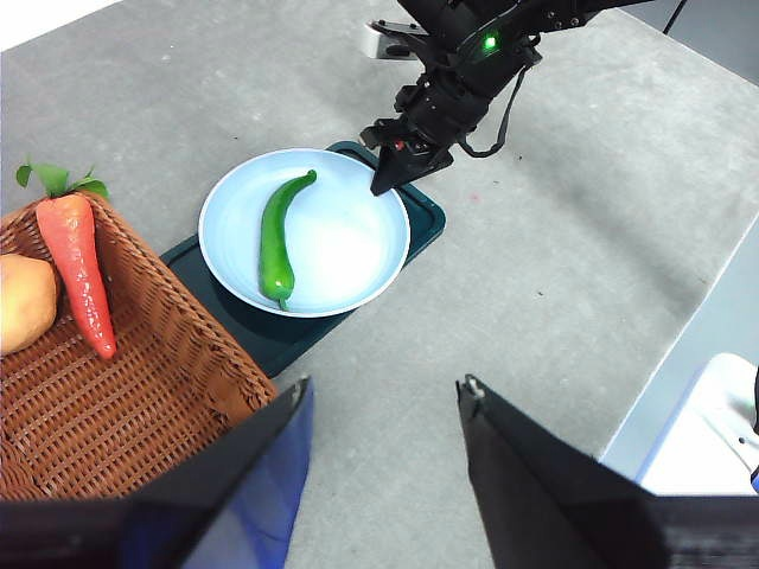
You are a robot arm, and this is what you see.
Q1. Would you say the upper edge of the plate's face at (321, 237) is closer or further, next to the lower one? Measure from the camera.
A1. Further.

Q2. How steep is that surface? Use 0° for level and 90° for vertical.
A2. 1 degree.

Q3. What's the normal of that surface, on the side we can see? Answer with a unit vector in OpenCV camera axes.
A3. [0.10, -0.51, -0.85]

